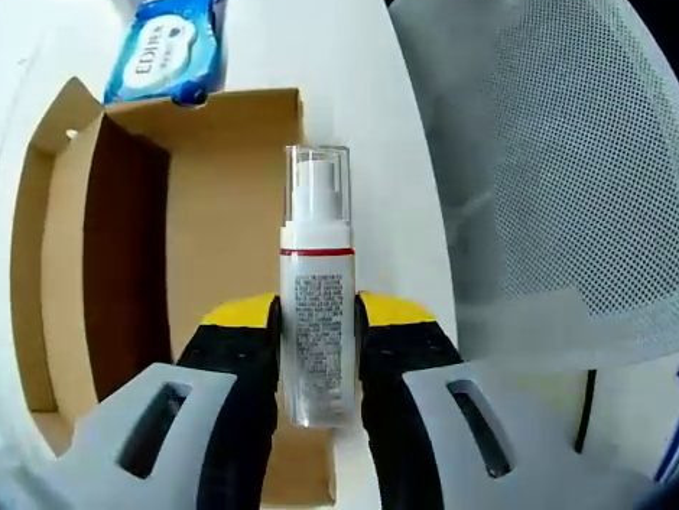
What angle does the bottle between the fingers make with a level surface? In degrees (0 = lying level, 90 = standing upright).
4 deg
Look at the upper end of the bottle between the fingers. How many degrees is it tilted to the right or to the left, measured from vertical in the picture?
0 deg
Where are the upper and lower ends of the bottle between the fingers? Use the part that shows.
(317, 146) and (317, 427)
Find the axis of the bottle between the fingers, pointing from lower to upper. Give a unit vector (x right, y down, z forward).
[-0.01, -1.00, 0.00]
